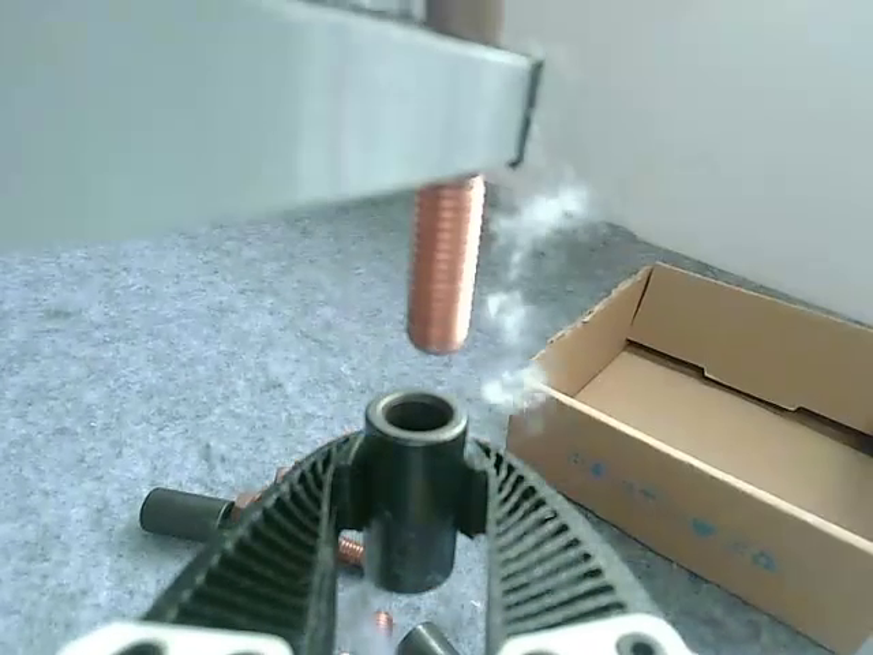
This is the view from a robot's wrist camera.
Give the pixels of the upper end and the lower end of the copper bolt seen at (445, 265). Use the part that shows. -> (453, 173) and (437, 354)
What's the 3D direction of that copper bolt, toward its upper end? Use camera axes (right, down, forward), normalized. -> x=0.08, y=-0.88, z=-0.47
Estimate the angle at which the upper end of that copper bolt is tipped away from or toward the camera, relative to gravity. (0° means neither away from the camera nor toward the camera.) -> 5° away.
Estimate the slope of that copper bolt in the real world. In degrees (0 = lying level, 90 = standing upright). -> 85°.
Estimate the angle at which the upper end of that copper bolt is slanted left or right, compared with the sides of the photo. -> 5° right.
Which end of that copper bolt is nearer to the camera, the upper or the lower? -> Upper.
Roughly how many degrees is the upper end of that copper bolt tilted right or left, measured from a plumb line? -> 3° right.
